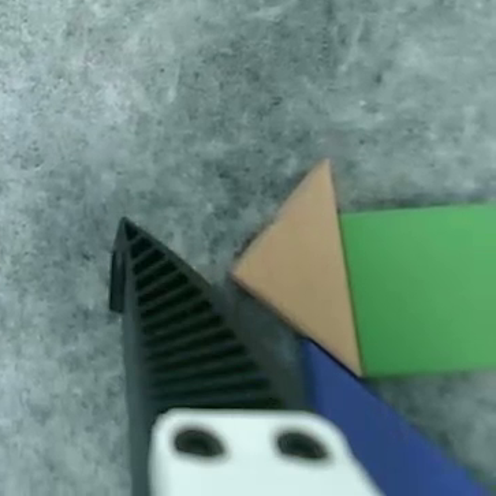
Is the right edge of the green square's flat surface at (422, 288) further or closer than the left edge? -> Further
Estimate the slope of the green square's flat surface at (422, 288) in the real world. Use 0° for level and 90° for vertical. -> 0 degrees
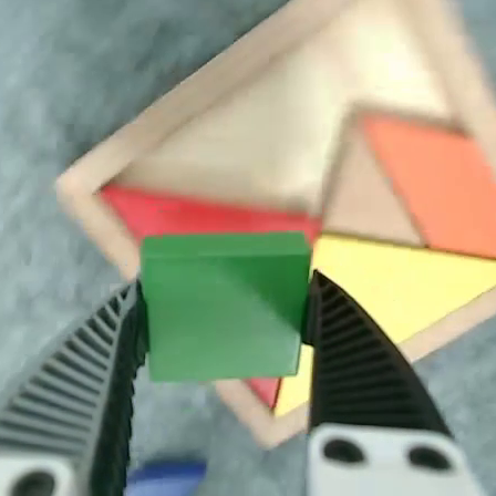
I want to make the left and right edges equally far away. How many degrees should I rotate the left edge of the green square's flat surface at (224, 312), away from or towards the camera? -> Turn it away from the camera by 4 degrees
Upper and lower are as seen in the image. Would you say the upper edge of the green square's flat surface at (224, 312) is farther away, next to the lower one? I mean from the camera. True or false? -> False
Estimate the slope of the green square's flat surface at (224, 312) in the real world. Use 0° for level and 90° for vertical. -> 7 degrees
